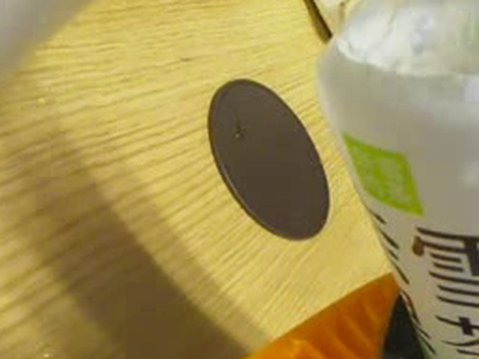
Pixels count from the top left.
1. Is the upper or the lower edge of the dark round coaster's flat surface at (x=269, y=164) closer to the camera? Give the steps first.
Normal (right, down, forward): [0.71, -0.35, -0.61]
Result: lower
